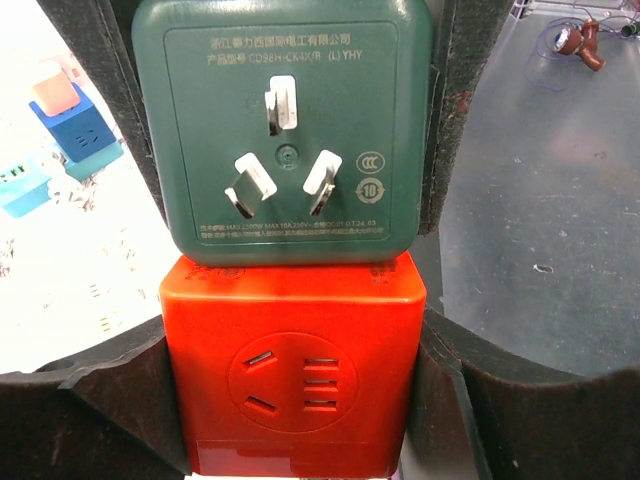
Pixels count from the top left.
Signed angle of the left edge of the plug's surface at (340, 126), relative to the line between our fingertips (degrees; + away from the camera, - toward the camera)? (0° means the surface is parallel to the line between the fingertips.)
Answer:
0
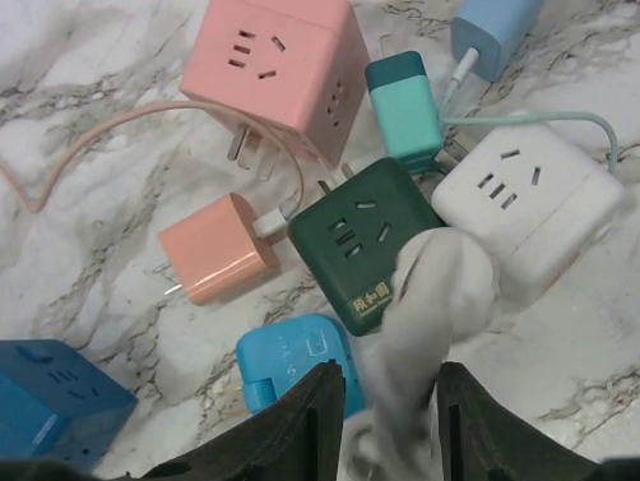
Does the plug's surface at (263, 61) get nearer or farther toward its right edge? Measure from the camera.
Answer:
Nearer.
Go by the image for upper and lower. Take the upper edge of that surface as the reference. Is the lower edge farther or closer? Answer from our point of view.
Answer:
Closer.
